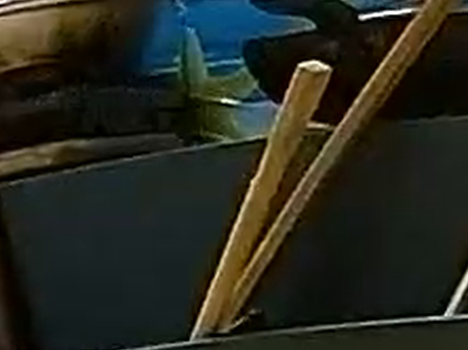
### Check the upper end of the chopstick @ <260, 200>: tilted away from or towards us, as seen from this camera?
Towards

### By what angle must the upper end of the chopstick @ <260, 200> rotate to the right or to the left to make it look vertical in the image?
Turn it 22 deg left

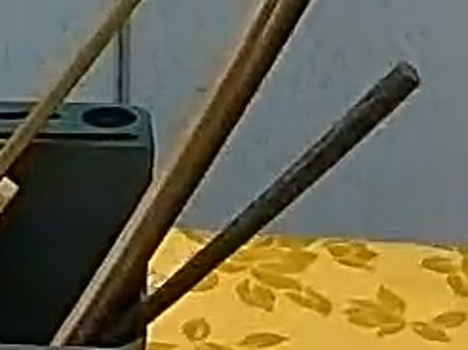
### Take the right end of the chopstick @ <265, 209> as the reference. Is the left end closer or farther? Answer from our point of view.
Farther

